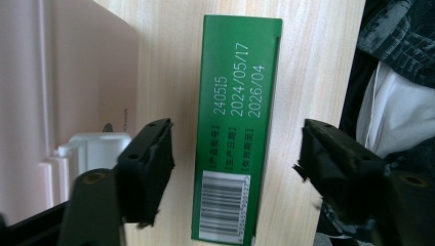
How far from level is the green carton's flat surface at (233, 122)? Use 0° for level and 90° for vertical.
6°
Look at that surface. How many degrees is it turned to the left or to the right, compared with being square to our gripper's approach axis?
to the left by 6°
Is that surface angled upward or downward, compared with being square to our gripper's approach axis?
upward
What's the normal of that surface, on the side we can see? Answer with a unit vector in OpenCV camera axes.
[-0.11, 0.13, -0.99]
